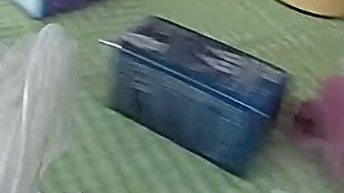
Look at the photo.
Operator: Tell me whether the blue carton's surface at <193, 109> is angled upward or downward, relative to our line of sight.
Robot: down
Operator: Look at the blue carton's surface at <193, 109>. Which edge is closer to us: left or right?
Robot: right
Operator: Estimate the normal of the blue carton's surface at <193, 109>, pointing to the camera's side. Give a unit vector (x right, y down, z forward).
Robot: (-0.50, 0.44, -0.74)
